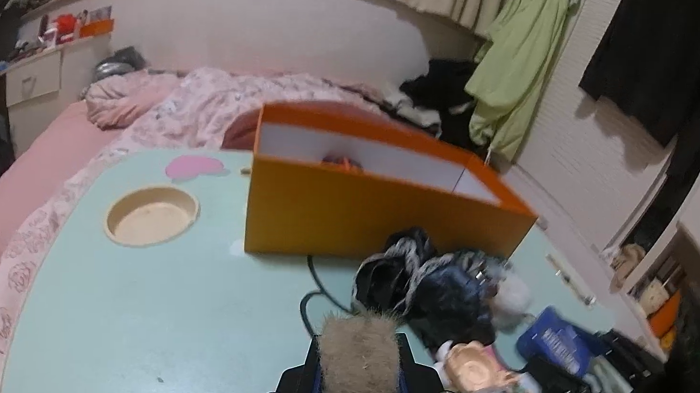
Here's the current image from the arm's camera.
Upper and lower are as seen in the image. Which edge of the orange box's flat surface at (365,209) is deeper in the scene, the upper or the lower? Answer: Lower
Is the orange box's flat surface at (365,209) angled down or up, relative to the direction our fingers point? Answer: Down
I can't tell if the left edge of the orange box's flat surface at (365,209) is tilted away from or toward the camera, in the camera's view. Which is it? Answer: Toward
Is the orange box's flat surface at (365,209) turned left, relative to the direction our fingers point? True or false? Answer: False
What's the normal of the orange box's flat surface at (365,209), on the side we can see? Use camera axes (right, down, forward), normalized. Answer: [0.22, 0.55, -0.80]
